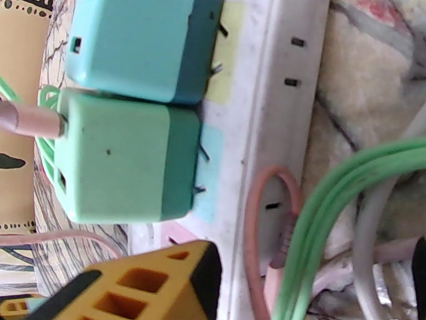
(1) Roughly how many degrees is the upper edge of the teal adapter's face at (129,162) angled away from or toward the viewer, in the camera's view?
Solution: toward by 19 degrees
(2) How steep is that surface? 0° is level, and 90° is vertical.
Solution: 85 degrees
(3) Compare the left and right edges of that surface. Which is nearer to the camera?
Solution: left
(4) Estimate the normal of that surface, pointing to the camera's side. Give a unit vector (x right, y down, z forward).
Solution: x=0.54, y=0.28, z=-0.80
